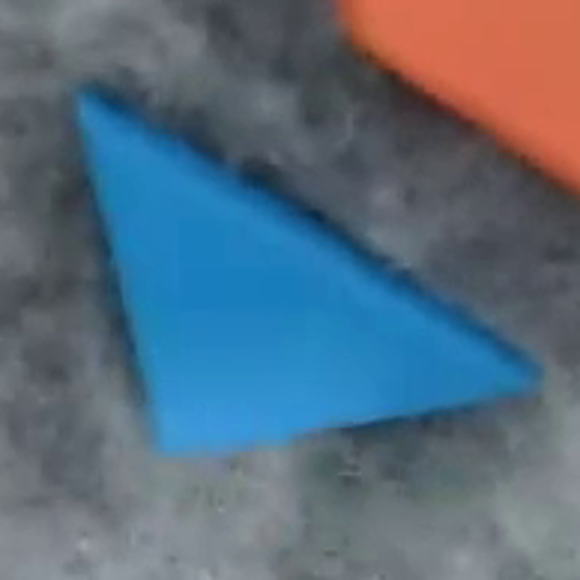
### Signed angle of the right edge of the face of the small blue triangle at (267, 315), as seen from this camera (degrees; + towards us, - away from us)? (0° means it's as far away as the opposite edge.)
-7

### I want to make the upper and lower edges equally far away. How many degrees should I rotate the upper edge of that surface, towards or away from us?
Turn it away from us by 21°.

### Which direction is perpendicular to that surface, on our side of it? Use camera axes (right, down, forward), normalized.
x=0.13, y=0.34, z=-0.93

